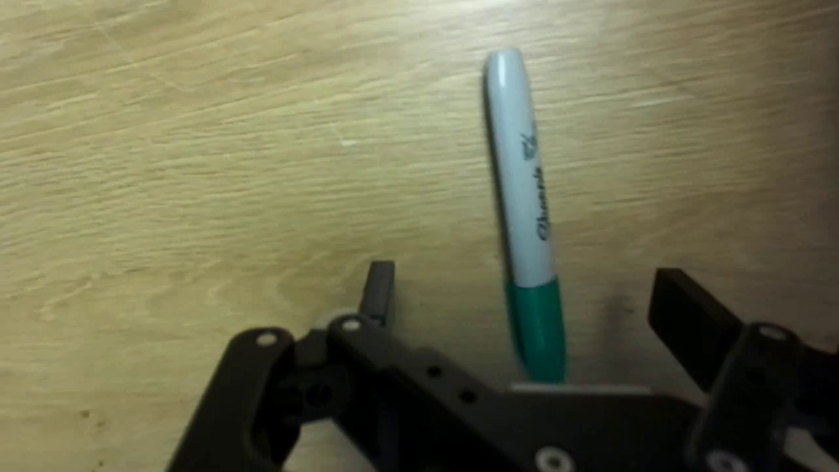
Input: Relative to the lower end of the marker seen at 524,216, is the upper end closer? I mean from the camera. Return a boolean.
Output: true
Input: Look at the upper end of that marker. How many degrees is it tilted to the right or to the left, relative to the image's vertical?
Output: to the left by 8°
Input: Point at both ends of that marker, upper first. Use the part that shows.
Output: 502,50 and 547,382
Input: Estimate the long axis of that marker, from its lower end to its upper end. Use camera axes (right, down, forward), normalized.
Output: [-0.18, -0.96, -0.23]
